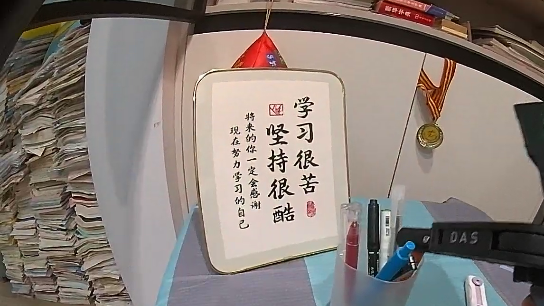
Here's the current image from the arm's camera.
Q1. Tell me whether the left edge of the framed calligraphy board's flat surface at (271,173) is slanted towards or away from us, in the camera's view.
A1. Towards

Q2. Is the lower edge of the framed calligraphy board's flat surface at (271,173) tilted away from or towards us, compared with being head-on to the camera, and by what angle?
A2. Towards by 4 degrees

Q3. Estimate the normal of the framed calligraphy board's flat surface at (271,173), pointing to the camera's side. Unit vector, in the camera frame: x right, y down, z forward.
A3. (0.27, -0.14, -0.95)

